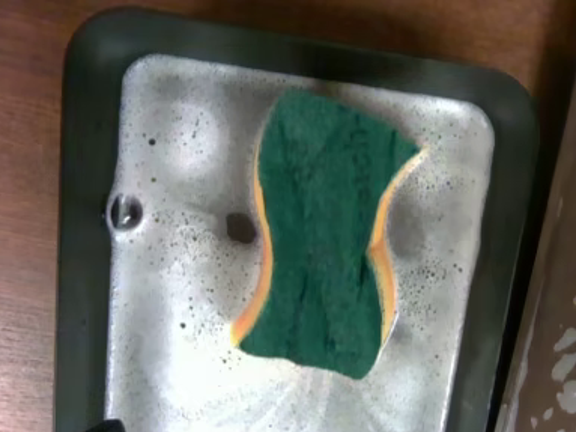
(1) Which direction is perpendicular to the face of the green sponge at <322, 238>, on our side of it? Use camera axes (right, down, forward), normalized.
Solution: (-0.05, 0.02, -1.00)
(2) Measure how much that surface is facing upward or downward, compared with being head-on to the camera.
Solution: 3 deg downward
